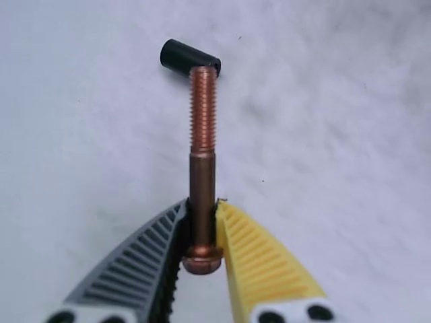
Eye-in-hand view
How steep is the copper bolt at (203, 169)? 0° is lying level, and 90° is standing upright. 9 degrees
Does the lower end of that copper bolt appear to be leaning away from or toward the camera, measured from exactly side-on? away
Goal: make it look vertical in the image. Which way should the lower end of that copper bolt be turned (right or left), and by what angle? 0 degrees
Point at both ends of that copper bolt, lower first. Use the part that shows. (202, 274) and (203, 66)
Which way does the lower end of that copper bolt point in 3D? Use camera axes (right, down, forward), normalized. (-0.01, 0.99, 0.16)
